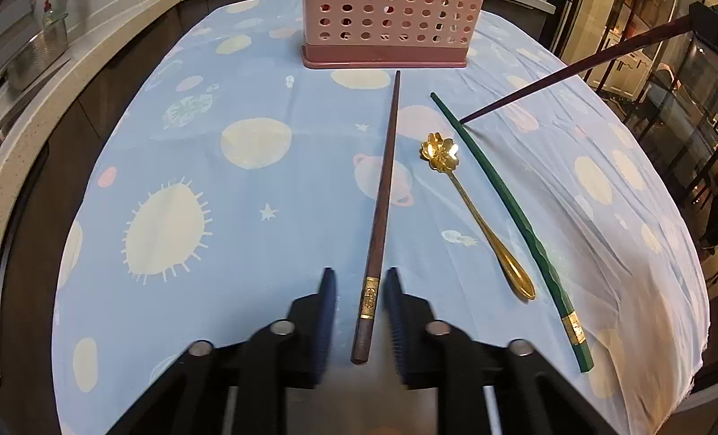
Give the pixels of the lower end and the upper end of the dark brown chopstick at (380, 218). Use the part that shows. (357, 364) and (398, 70)
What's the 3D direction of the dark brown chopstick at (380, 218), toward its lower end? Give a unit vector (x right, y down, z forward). [-0.16, 0.83, -0.54]
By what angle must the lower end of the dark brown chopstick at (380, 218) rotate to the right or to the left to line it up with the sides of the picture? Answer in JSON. {"turn": "right", "degrees": 8}
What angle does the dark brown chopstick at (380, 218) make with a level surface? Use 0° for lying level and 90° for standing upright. 0°
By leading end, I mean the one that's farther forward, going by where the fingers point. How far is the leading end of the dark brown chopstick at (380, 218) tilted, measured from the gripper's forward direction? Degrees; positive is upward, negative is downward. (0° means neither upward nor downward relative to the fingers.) 39
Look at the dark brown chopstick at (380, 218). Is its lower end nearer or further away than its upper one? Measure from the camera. nearer
